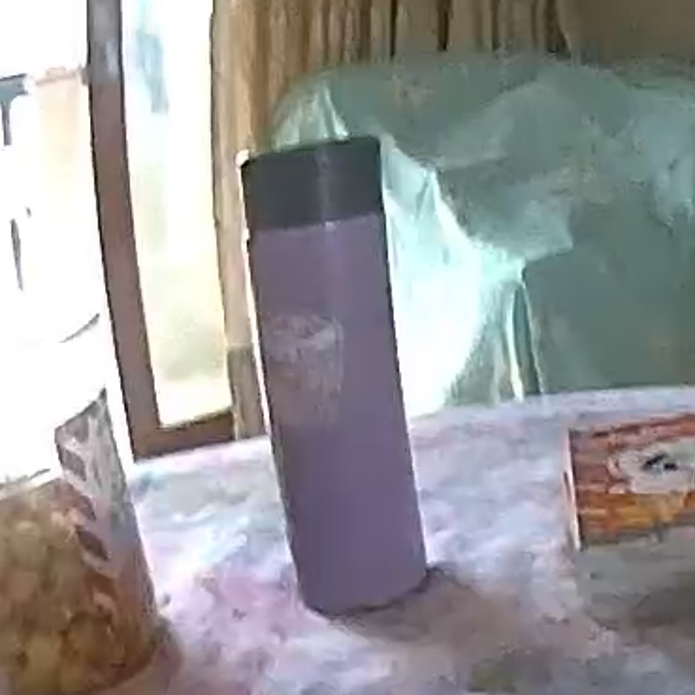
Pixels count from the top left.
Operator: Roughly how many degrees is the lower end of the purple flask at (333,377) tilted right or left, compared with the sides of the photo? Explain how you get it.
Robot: Ends: lower (374,612); upper (309,141)
Result: Right by 8°
